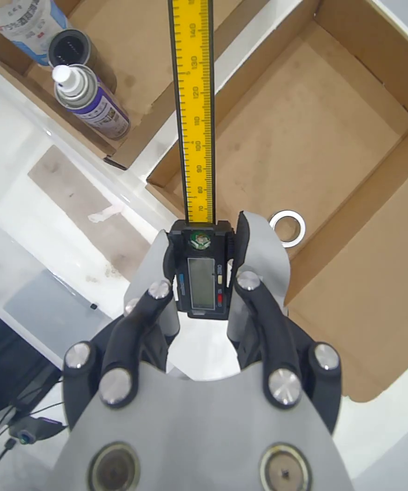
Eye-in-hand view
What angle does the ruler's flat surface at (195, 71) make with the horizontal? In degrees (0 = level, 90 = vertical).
23°.

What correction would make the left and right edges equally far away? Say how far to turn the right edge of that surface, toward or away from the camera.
Turn it 4° away from the camera.

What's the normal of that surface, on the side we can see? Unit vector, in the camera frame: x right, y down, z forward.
[-0.03, 0.54, -0.84]

